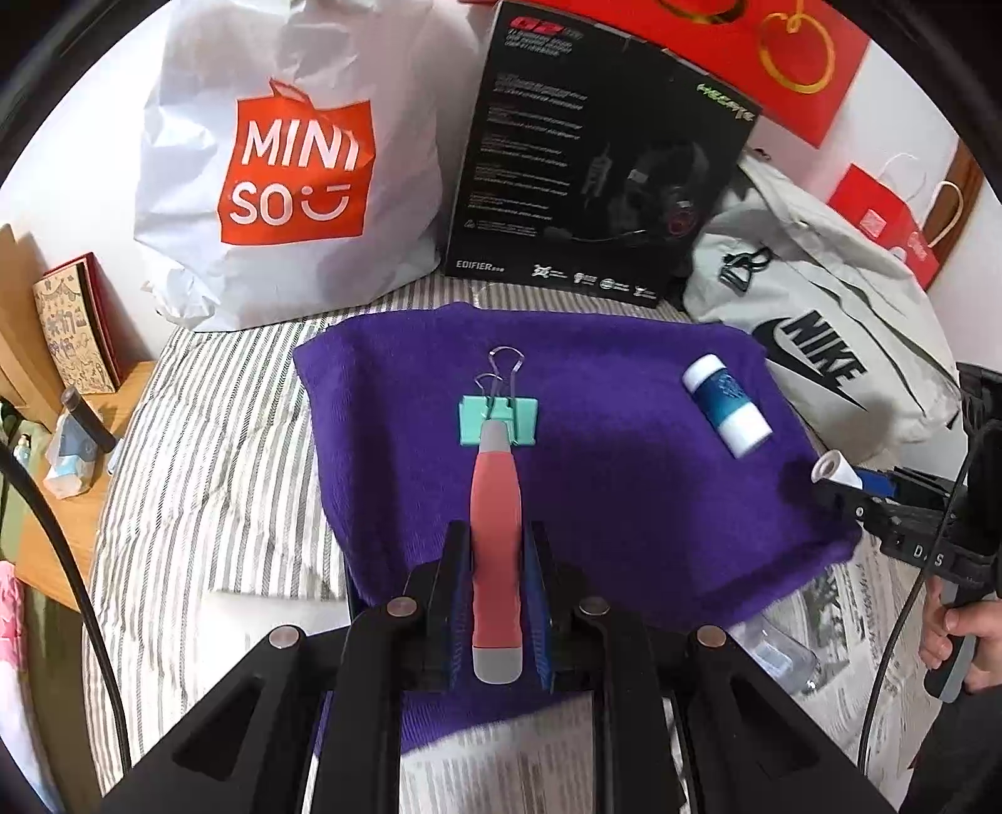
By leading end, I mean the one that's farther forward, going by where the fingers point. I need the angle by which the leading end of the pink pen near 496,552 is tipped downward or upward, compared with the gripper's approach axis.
up by 49°
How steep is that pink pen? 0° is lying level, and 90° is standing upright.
7°
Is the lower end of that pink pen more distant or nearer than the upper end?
nearer
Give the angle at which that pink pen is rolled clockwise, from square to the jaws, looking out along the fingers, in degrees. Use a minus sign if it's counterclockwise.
-2
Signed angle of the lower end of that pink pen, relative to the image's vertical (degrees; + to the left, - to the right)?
-1
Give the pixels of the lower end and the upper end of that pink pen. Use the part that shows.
499,684 and 492,420
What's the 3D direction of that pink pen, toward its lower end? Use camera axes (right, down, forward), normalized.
(0.03, 0.86, -0.50)
